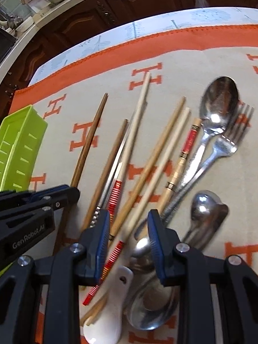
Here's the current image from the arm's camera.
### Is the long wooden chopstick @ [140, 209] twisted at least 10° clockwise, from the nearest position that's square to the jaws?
yep

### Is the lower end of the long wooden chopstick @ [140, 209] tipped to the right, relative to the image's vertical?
nope

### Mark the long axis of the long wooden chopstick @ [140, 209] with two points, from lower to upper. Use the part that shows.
[85, 305] and [188, 107]

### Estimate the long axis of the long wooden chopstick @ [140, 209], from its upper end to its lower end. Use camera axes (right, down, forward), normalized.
x=-0.46, y=0.88, z=-0.10

